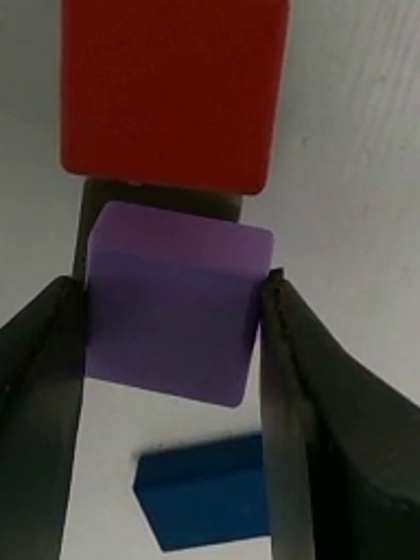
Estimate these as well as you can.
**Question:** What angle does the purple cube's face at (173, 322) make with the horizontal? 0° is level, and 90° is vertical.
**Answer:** 2°

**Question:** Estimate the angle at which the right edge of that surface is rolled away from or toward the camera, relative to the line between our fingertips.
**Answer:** toward by 6°

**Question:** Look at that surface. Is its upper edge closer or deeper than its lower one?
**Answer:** closer

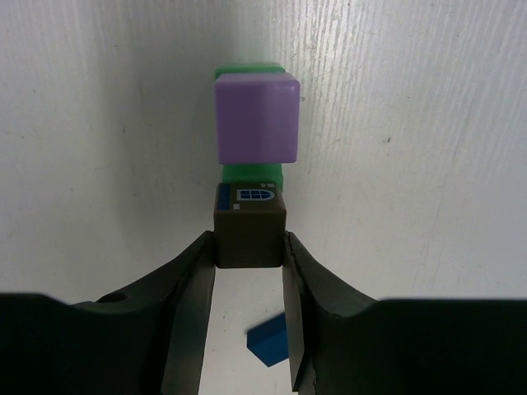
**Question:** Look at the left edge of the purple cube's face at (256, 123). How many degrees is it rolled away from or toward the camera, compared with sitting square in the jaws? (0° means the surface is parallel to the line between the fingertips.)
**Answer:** toward by 3°

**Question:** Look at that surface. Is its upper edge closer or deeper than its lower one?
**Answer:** closer

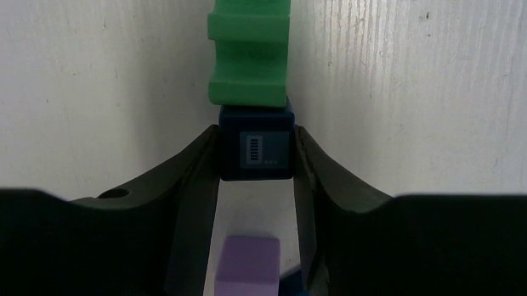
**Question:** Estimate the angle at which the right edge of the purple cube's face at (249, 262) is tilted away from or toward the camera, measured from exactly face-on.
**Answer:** away by 4°

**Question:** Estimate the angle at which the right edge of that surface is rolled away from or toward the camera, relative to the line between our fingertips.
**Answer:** away by 4°

